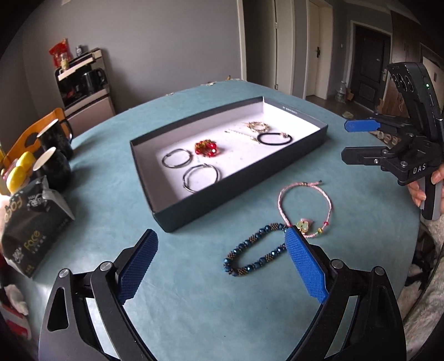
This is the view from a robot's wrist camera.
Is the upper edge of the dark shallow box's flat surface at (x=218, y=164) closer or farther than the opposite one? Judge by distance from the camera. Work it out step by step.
Normal (right, down, forward): [-0.07, -0.70, -0.71]
Result: farther

